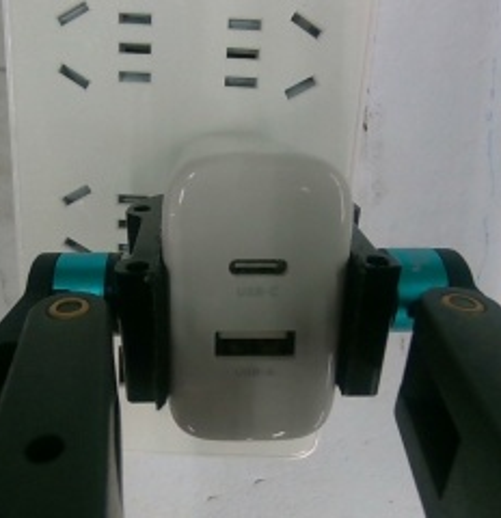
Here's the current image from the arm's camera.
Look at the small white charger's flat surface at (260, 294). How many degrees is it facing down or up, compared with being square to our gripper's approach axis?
2 degrees up
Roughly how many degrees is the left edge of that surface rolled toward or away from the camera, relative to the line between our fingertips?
0 degrees
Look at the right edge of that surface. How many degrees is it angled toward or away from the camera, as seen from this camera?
7 degrees away
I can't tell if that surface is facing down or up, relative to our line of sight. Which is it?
down
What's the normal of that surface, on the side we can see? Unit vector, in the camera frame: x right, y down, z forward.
[0.10, 0.27, -0.96]
